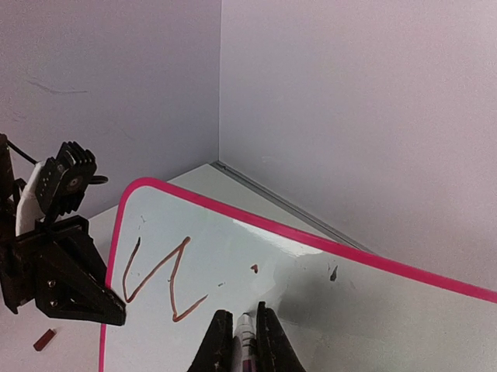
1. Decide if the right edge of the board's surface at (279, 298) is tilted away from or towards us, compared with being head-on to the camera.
towards
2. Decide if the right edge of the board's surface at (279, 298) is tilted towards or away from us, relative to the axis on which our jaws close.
towards
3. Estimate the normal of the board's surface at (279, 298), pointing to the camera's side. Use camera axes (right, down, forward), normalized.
[-0.33, -0.07, -0.94]
